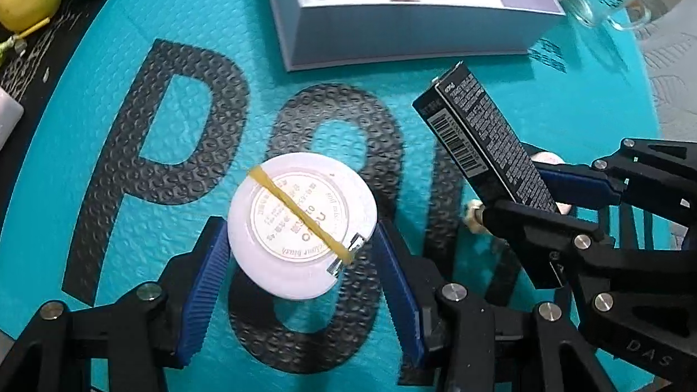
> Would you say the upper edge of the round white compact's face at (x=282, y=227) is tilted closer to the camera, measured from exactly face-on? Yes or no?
No
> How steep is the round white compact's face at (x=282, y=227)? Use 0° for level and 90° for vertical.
5 degrees
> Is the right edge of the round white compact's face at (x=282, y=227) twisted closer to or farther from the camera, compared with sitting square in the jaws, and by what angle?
3 degrees farther
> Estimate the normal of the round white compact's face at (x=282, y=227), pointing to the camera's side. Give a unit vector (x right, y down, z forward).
(0.21, -0.27, -0.94)
